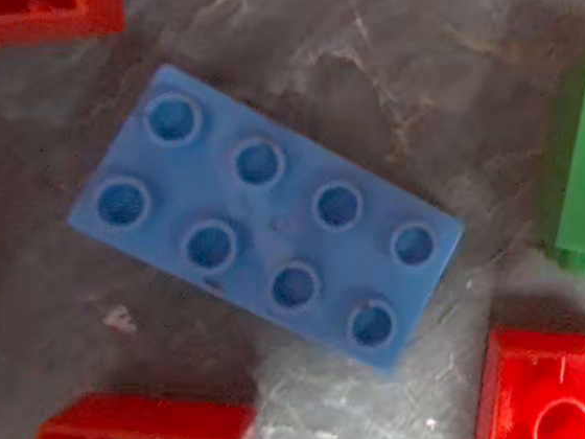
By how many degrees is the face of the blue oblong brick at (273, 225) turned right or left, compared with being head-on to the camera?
9° left
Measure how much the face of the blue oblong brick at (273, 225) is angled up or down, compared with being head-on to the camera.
3° down
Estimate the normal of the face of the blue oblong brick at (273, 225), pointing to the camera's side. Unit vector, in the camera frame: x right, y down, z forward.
x=-0.14, y=0.04, z=-0.99
